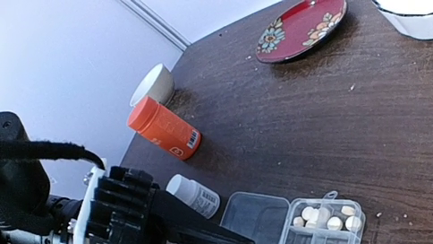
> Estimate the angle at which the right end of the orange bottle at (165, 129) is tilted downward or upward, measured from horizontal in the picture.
33° down
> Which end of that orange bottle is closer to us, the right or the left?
left
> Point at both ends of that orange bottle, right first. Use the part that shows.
(196, 149) and (133, 109)
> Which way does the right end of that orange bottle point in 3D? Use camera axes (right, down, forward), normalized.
[0.72, 0.54, 0.44]
